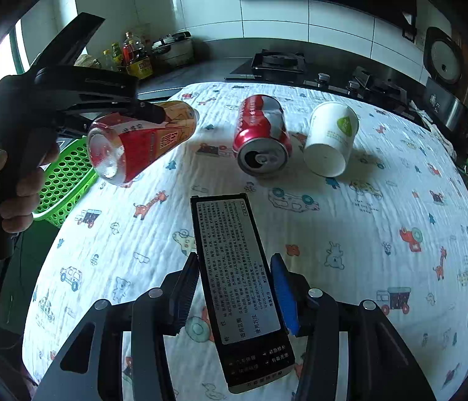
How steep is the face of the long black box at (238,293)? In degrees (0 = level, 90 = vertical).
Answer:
13°
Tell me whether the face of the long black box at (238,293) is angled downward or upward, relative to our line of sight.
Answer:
Upward
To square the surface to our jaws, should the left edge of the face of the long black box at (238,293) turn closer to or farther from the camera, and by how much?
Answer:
Turn it 6° farther from the camera
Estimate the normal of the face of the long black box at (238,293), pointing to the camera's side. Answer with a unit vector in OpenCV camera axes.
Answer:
[0.11, -0.68, -0.72]
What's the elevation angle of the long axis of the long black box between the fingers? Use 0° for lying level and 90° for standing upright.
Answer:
3°
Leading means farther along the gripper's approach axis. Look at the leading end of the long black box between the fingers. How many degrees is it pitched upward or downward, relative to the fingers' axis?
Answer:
36° upward
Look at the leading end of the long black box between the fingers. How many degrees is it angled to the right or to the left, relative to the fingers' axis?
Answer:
14° to the left
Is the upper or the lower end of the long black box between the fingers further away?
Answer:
The upper end
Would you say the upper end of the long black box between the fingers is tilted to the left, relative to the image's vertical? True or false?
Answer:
True
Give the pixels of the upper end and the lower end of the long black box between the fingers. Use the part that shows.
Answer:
(218,190) and (263,388)
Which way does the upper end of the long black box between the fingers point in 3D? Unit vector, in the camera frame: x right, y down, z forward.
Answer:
[-0.20, -0.73, 0.66]
